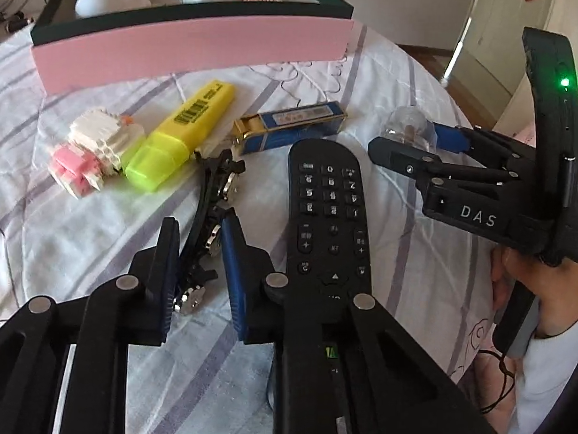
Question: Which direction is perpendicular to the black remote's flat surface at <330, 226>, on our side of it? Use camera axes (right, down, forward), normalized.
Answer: [0.23, -0.50, -0.84]

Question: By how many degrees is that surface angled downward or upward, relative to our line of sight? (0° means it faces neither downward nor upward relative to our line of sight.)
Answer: 30 degrees up

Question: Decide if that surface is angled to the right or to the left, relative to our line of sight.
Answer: right

